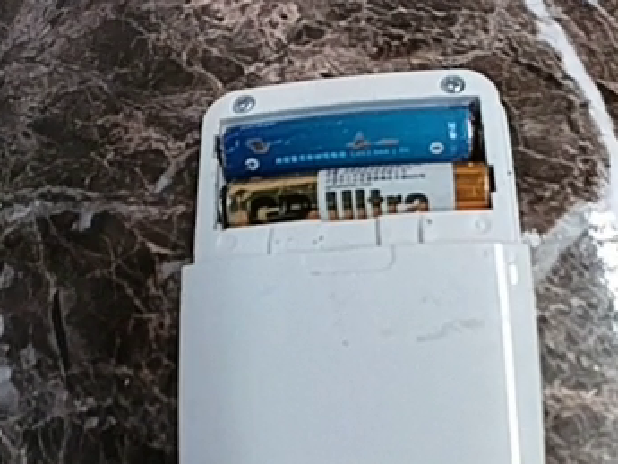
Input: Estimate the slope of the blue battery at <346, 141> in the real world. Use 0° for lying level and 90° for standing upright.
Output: 0°.
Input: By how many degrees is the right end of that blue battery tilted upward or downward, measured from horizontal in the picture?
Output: 6° up.
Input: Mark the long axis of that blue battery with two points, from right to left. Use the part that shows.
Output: <472, 131> and <221, 159>
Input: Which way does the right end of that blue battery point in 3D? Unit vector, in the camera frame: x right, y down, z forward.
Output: x=0.98, y=-0.11, z=-0.15
